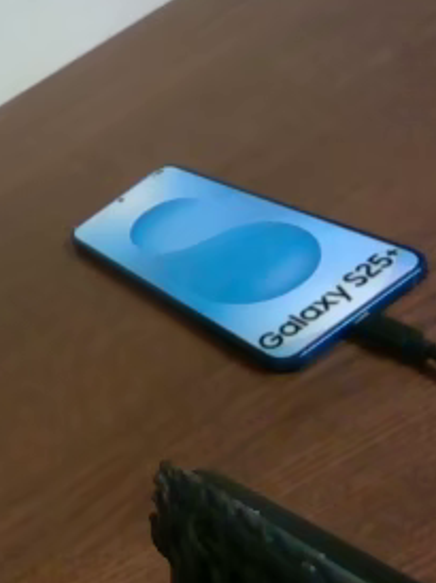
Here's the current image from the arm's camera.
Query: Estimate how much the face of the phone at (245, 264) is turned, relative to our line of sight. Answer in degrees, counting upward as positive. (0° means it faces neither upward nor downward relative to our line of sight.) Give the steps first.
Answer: Normal (right, down, forward): [-0.24, -0.70, -0.67]
Result: 48
